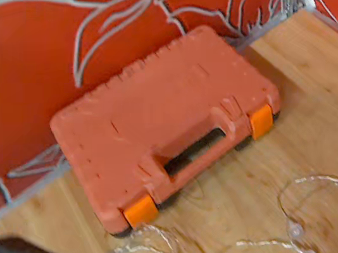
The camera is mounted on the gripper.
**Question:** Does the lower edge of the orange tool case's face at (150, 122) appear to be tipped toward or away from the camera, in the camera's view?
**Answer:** toward the camera

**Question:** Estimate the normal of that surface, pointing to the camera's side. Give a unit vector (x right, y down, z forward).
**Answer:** (-0.24, -0.58, -0.78)

